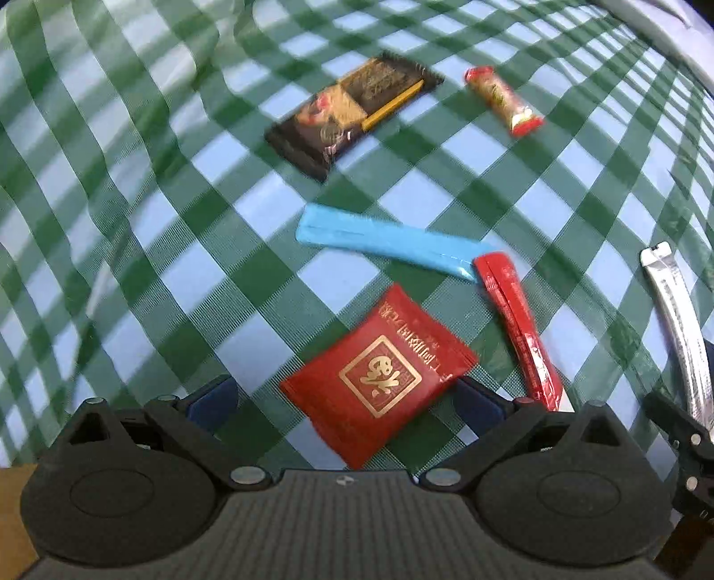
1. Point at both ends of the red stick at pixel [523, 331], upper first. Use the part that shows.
[487, 251] and [551, 413]
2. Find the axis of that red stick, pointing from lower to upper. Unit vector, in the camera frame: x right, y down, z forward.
x=-0.32, y=-0.90, z=0.30
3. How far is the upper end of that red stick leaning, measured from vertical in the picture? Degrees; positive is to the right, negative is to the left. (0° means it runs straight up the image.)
-22
